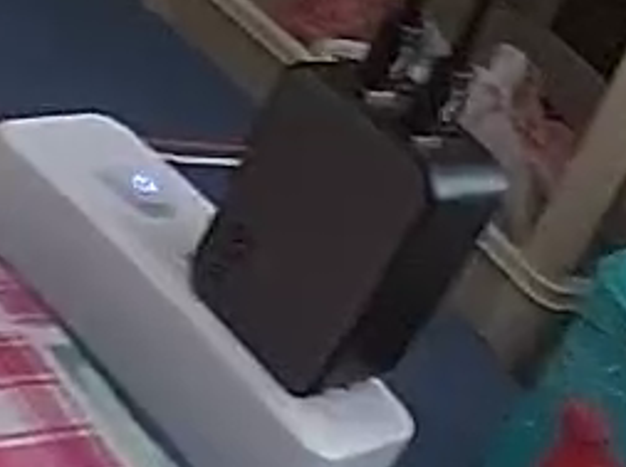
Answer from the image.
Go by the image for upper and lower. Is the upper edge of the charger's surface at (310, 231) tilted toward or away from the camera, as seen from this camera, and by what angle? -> Toward by 11 degrees
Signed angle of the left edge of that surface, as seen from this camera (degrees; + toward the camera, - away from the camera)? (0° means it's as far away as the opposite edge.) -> -29
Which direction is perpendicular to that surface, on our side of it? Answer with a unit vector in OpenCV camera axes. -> (-0.48, 0.17, -0.86)
